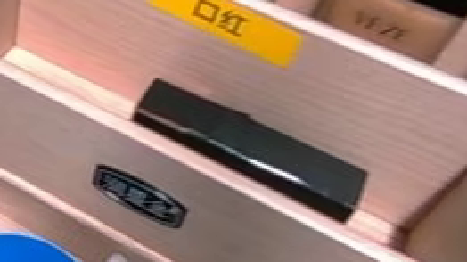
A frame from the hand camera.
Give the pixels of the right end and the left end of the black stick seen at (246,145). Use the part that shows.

(360,200) and (143,94)

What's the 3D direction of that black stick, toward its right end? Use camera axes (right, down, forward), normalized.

[0.89, 0.46, -0.02]

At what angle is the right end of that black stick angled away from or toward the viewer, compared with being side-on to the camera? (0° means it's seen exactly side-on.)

0°.

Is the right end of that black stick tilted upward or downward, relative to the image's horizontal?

Down.

